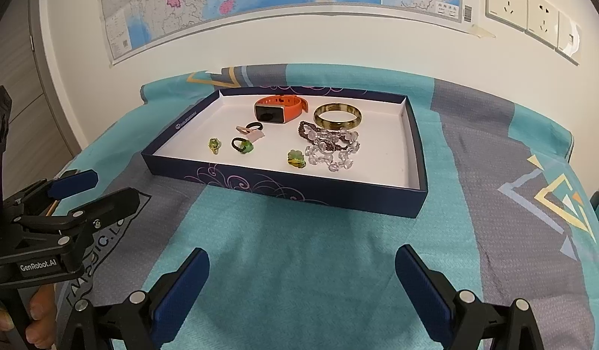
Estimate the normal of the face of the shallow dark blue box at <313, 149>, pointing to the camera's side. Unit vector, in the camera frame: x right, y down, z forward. (-0.08, -0.73, -0.68)
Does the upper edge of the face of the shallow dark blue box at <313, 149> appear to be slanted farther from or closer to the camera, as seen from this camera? farther
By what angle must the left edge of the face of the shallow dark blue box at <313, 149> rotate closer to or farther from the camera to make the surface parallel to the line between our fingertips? turn it closer to the camera by 5 deg
